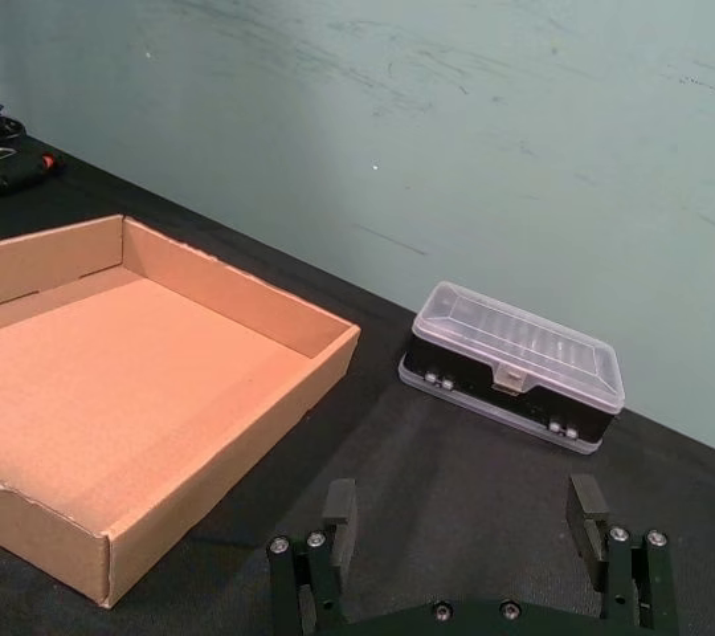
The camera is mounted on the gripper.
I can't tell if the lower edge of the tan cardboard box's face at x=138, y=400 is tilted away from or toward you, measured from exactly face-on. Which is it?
toward
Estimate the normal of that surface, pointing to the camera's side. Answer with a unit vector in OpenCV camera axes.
x=0.26, y=-0.84, z=-0.47
